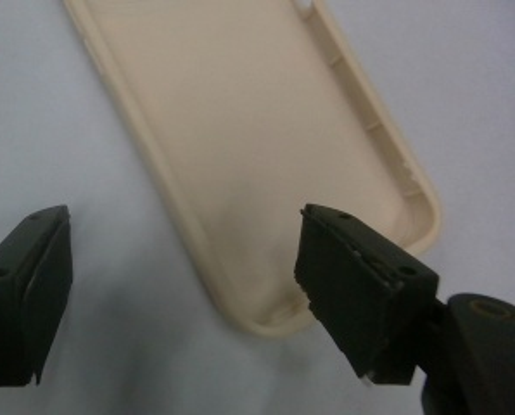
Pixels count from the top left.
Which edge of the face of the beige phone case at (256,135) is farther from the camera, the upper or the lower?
the upper edge

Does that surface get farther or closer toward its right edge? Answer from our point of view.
farther

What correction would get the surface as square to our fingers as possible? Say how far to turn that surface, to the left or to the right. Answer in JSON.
{"turn": "left", "degrees": 9}

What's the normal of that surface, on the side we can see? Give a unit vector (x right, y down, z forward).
[0.40, -0.18, -0.90]

